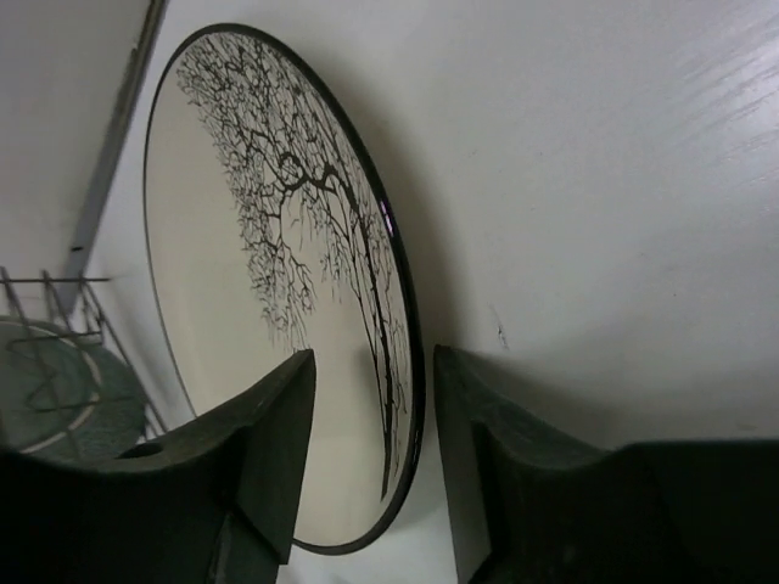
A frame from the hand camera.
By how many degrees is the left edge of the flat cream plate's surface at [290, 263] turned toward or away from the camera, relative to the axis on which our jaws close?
Away from the camera by 47 degrees
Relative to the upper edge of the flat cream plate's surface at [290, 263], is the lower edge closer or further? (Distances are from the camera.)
Further
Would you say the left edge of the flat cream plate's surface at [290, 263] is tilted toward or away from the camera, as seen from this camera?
Away from the camera
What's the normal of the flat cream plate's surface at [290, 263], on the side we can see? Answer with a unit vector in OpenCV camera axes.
[-0.74, 0.18, -0.65]
